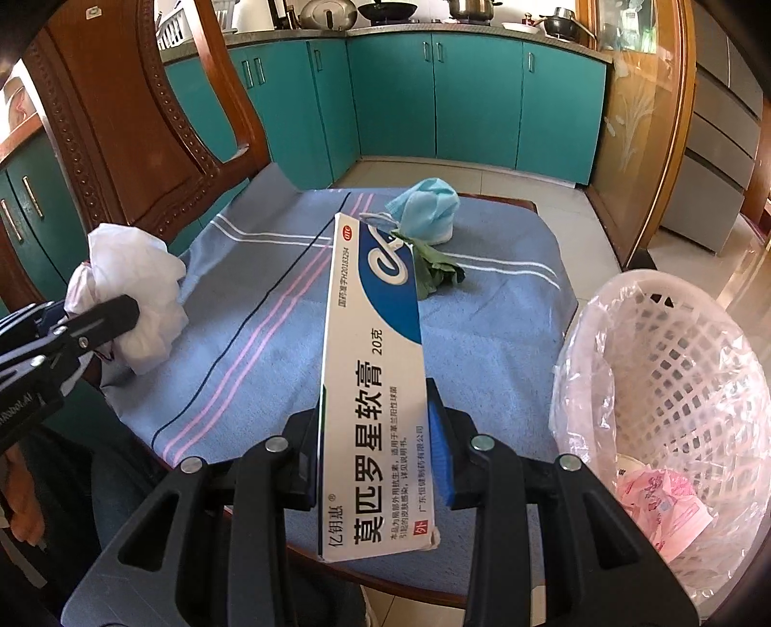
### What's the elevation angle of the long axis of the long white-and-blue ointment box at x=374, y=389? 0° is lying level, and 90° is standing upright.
12°.

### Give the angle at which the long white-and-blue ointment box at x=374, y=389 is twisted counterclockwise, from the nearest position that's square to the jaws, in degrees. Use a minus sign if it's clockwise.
3

